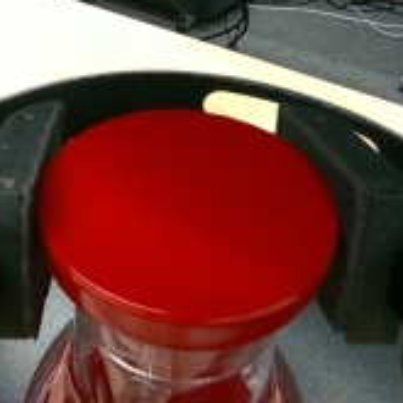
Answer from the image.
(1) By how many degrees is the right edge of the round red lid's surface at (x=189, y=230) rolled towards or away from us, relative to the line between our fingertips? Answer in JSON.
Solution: {"direction": "none", "degrees": 0}
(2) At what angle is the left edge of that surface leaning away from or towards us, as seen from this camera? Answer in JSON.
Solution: {"direction": "towards", "degrees": 8}
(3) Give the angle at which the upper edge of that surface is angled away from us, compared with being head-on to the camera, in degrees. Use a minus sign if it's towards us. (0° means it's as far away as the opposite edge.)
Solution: 44
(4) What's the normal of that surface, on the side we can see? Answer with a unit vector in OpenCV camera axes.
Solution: (0.11, -0.73, -0.67)
